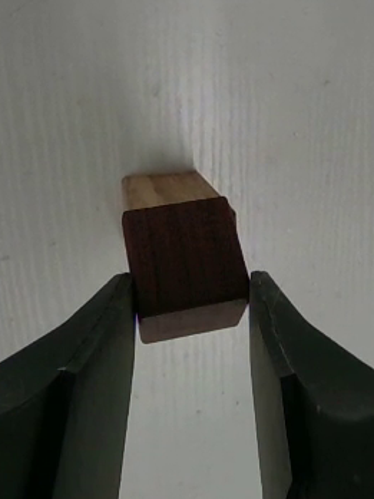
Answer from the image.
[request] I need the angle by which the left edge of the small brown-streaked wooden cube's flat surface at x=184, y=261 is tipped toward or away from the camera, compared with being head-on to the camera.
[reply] Toward by 2°
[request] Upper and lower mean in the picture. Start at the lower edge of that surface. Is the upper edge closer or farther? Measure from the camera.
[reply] Farther
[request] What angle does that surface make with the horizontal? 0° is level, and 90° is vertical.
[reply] 41°
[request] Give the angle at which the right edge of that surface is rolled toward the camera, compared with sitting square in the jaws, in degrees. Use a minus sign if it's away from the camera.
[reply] -5
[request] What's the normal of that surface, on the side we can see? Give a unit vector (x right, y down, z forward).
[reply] [0.04, -0.37, -0.93]
